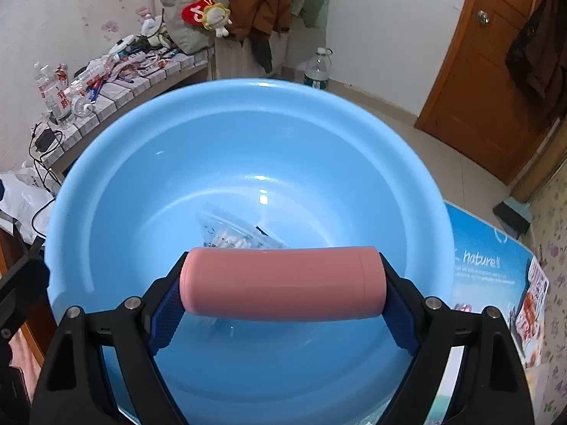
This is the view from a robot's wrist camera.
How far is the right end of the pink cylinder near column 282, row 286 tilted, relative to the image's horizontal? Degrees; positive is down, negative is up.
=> 1
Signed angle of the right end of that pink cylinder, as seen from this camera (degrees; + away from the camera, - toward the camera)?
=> -3
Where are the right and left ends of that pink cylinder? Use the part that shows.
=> column 385, row 282 and column 179, row 278
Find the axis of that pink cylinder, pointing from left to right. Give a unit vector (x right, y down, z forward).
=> (1.00, 0.01, -0.04)
